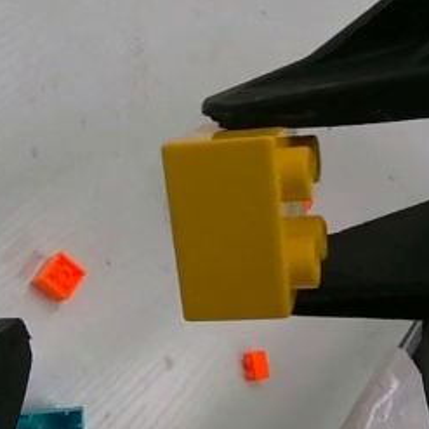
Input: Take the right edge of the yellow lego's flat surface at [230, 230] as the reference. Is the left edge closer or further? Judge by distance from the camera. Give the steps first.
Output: Normal (right, down, forward): x=-0.21, y=0.24, z=-0.95
Result: further
